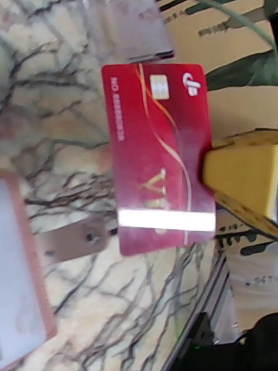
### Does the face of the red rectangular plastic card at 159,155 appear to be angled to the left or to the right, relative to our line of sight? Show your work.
Normal (right, down, forward): x=0.41, y=0.09, z=-0.91
Result: right

